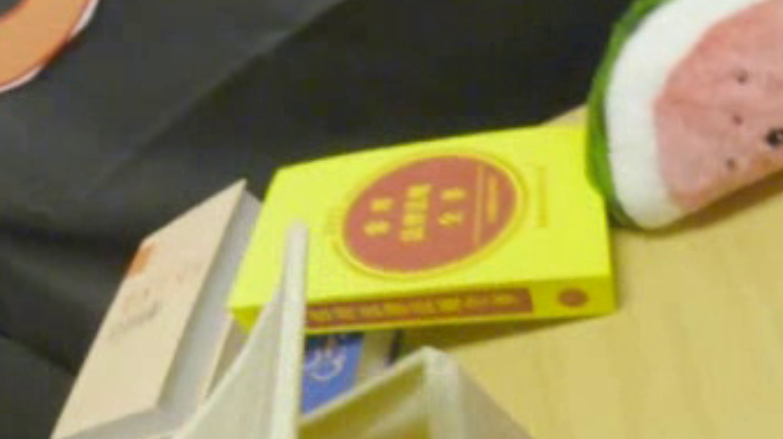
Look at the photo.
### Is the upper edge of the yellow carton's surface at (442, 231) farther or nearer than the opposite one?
Farther

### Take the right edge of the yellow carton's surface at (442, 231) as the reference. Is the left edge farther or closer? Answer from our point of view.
Farther

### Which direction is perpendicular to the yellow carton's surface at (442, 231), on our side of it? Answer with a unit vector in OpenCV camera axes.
(-0.31, -0.69, -0.65)

